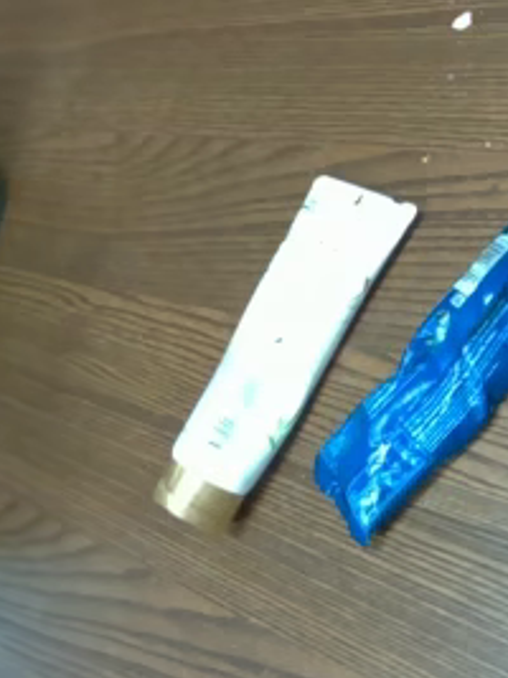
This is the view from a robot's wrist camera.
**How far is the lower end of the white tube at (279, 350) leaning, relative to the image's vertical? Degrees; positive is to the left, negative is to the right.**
29

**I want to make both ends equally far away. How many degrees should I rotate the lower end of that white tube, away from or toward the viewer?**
turn it 7° away from the viewer

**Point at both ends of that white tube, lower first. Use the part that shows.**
(185, 521) and (371, 182)

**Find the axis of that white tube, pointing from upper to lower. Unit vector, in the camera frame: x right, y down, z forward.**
x=-0.48, y=0.87, z=-0.12

